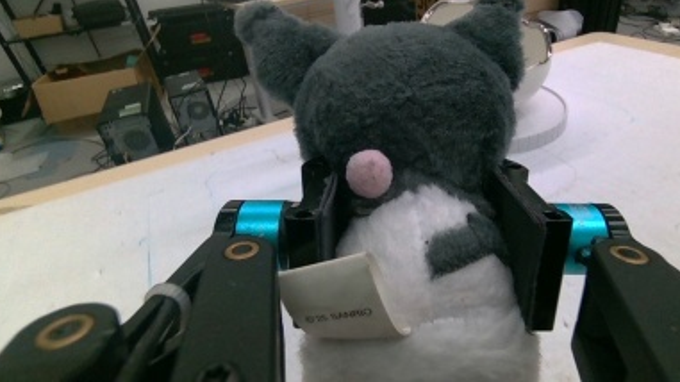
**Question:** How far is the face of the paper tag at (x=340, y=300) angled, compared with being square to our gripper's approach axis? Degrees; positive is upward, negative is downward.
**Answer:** -4

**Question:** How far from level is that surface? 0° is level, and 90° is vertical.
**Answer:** 79°

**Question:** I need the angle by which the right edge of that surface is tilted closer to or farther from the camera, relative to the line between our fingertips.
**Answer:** closer by 12°

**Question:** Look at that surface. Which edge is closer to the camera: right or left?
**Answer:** right

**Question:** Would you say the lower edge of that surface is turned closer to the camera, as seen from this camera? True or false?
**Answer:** false

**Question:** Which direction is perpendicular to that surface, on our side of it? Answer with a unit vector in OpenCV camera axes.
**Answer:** [-0.28, 0.42, -0.86]

